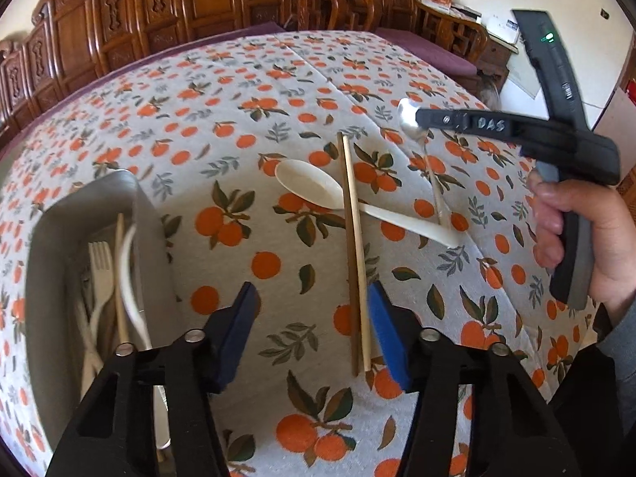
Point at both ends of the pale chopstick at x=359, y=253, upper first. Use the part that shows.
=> x=344, y=135 and x=367, y=371
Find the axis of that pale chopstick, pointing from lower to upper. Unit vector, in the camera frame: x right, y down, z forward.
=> (-0.02, -0.89, 0.45)
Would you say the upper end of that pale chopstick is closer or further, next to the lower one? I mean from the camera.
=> Further.
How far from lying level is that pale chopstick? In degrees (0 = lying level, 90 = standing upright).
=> 3°.
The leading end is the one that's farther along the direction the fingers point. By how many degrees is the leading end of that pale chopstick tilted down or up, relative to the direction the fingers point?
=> 45° up.
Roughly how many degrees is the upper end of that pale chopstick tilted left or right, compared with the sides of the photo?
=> 5° left.
